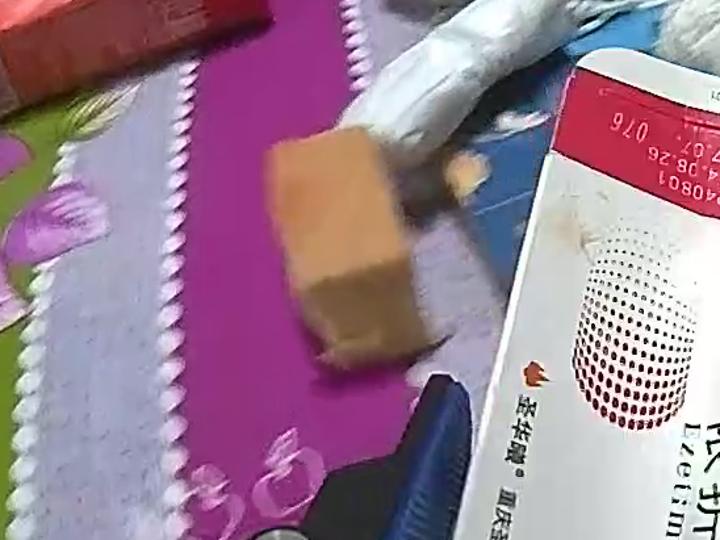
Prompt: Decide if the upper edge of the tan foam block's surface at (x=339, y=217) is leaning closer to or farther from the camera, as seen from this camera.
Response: farther

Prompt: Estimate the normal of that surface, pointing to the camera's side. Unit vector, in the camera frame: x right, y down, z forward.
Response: (-0.21, -0.60, -0.77)

